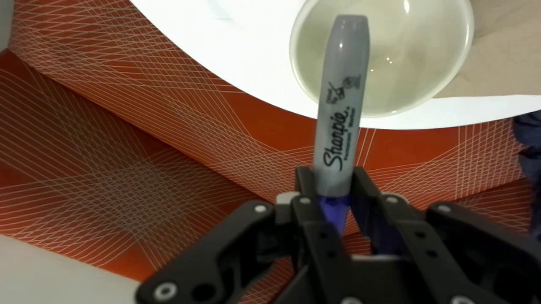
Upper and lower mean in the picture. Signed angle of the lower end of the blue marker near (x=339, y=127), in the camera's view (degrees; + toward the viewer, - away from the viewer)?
-16

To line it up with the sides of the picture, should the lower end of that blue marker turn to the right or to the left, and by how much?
turn it right by 6 degrees

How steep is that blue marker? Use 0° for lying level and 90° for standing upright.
26 degrees

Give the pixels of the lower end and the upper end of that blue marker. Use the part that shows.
(x=329, y=231) and (x=351, y=15)

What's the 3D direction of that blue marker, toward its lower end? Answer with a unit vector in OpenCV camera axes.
x=-0.02, y=0.94, z=0.33

